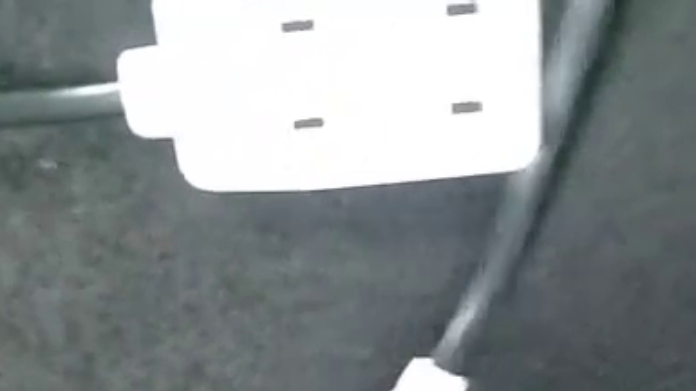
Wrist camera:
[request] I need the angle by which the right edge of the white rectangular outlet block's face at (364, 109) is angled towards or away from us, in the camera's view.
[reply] 2° away from us.
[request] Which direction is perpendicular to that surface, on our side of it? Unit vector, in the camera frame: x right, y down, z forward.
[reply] [0.01, 0.22, -0.98]
